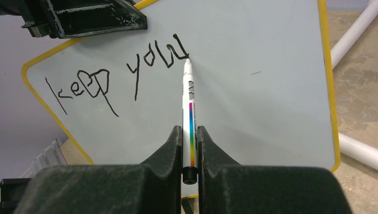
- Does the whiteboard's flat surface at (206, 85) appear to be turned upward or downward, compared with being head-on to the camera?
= Down.
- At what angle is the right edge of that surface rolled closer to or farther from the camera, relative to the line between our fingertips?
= 11° closer.
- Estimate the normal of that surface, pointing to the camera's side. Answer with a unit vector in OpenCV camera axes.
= x=-0.20, y=0.47, z=-0.86
